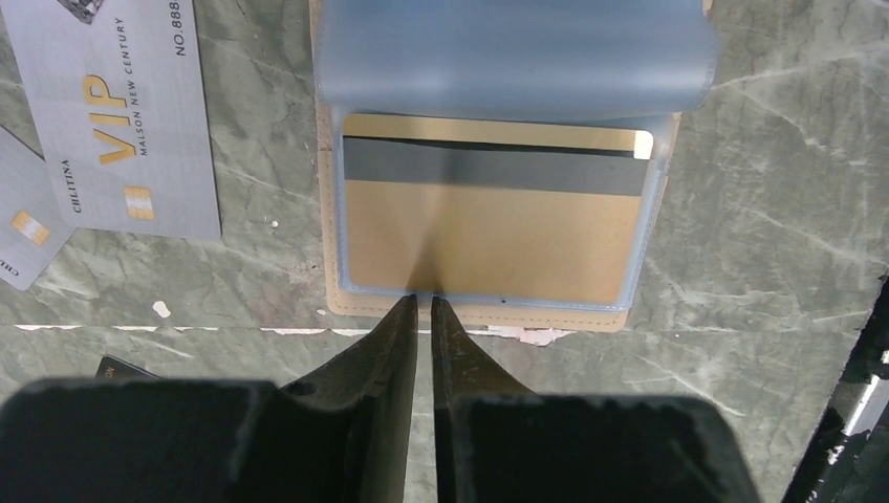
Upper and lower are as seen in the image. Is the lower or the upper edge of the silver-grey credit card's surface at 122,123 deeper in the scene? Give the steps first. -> Normal (right, down, forward): x=-0.04, y=0.42, z=-0.91
Result: The lower edge.
